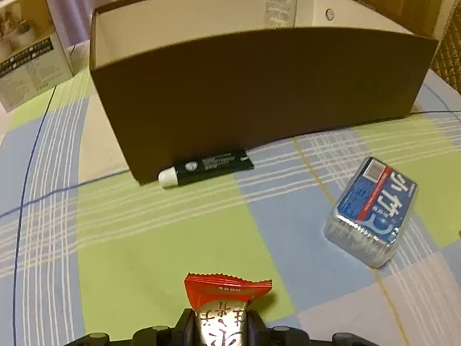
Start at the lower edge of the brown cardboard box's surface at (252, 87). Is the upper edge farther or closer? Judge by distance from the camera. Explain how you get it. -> Normal (right, down, forward): (0.36, 0.70, -0.62)
Result: Closer
